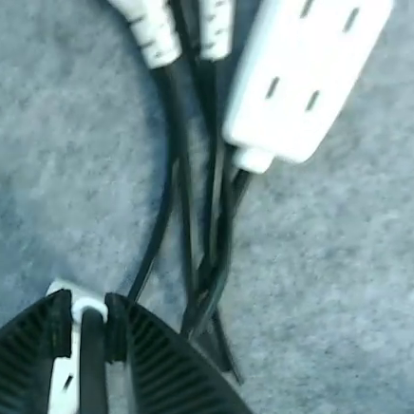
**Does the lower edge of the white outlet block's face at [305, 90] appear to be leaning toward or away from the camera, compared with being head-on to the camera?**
Away.

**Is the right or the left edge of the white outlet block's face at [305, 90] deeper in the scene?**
Right.

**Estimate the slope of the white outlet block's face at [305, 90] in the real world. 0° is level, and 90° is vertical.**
6 degrees.

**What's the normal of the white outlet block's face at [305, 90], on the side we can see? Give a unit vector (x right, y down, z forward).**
[0.11, 0.43, -0.90]

